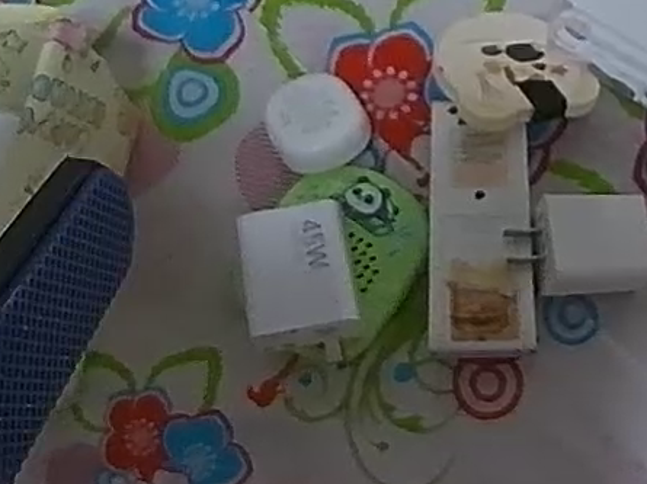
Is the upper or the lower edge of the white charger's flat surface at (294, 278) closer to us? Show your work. Normal (right, down, forward): [-0.19, -0.35, -0.92]
Result: Lower.
